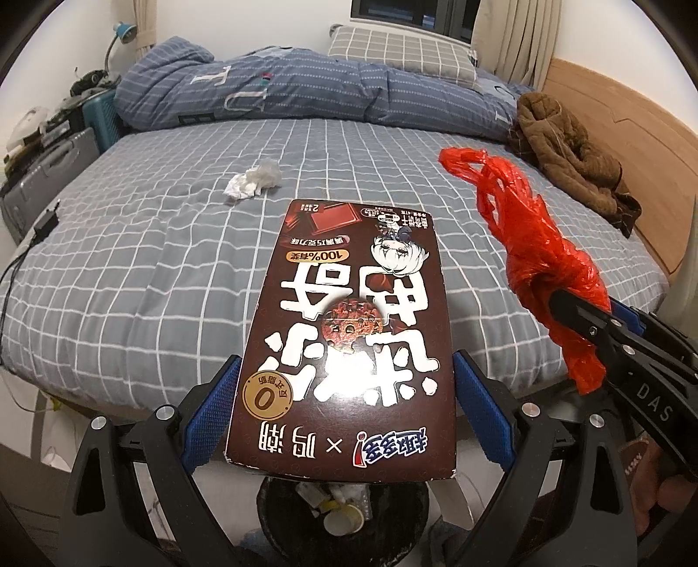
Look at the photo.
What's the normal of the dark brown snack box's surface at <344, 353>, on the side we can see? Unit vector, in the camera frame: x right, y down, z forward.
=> x=0.05, y=-0.57, z=-0.82
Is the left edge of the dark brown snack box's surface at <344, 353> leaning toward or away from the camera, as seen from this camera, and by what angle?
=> toward by 2°
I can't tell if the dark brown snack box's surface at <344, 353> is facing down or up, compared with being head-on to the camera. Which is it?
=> up
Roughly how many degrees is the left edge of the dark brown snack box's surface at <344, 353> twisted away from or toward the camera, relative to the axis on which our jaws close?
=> toward by 2°
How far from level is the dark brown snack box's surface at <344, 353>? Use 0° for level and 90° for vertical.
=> 8°
